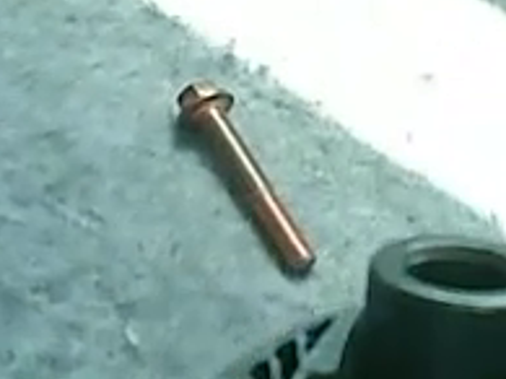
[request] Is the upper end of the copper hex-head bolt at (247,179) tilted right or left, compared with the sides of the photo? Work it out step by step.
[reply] Ends: upper (189,83); lower (305,273)
Result: Left.
